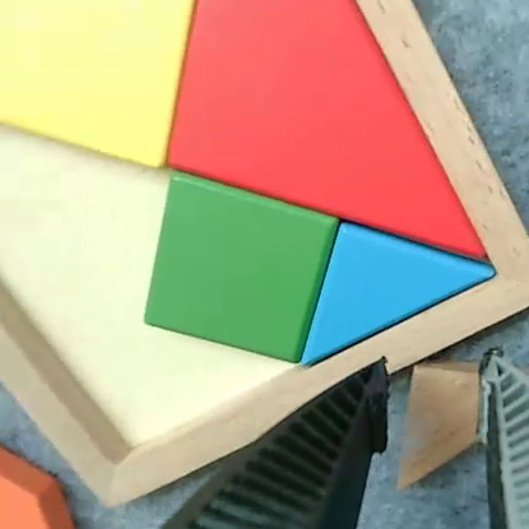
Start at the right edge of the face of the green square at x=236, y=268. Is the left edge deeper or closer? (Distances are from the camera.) Deeper.
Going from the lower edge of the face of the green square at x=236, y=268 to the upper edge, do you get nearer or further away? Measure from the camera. Nearer.
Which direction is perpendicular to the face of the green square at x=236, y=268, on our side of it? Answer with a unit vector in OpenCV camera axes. (-0.23, 0.23, -0.94)
